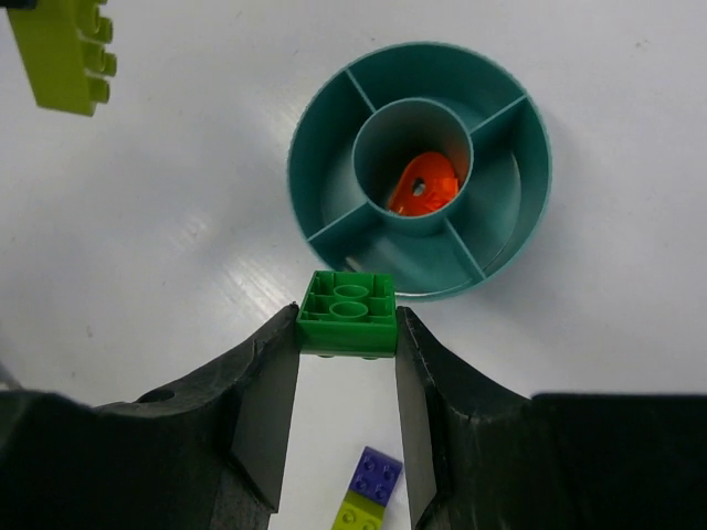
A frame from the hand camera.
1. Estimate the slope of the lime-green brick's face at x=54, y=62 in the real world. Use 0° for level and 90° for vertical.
57 deg
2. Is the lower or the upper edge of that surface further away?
the lower edge
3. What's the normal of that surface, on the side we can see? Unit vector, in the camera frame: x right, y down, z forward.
x=0.05, y=0.80, z=-0.60
